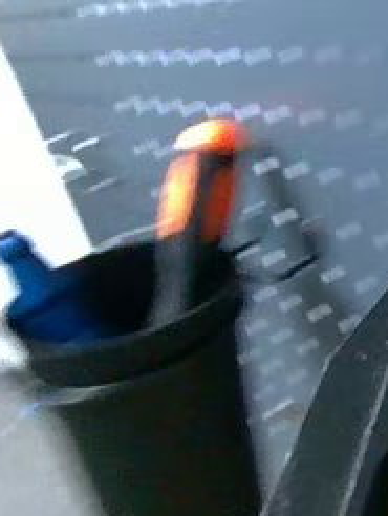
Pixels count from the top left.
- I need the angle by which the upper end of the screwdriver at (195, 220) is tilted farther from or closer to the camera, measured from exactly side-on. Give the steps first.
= Ends: upper (216, 118); lower (174, 326)
Axis, lower to upper (right, down, forward): (0.14, -0.96, 0.25)
Result: 17 degrees farther.
